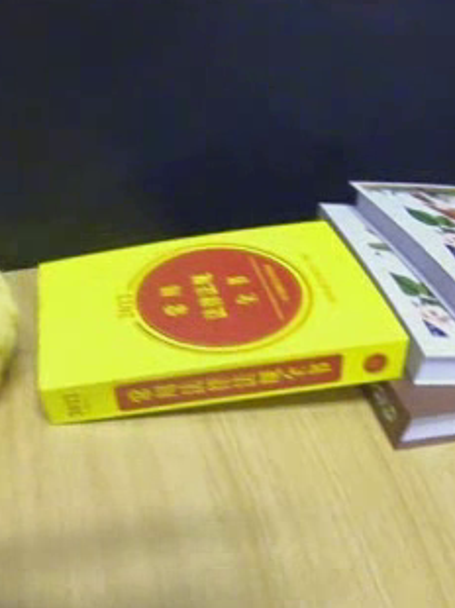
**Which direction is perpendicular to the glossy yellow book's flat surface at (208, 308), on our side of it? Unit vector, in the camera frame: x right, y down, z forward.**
(-0.03, -0.77, -0.63)

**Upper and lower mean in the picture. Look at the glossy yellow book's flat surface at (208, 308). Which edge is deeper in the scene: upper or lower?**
Upper

